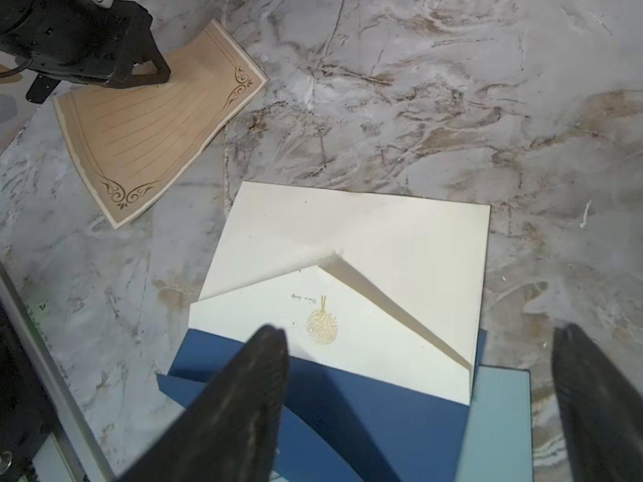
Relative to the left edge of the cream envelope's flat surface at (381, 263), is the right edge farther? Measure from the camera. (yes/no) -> no
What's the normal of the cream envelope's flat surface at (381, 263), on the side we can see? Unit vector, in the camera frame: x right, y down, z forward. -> x=-0.51, y=-0.21, z=-0.83
